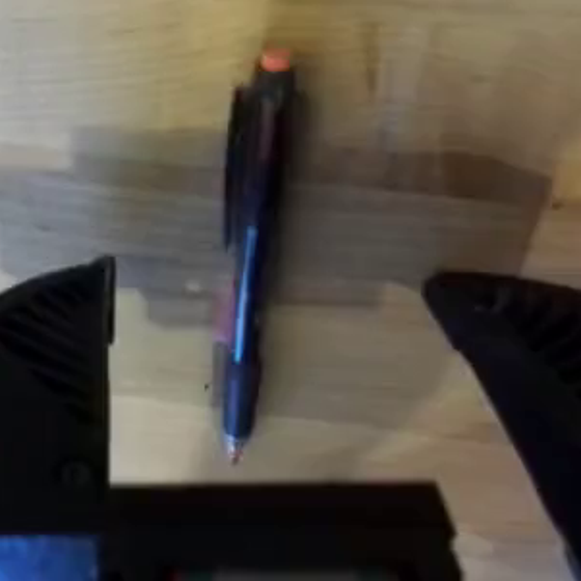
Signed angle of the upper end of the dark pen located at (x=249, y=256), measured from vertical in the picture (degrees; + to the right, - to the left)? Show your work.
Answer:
Ends: upper (x=263, y=50); lower (x=235, y=462)
Result: 4
